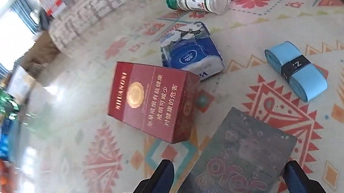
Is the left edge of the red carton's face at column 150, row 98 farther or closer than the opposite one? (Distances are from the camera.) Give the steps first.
Normal (right, down, forward): (-0.57, -0.09, -0.82)
Result: farther
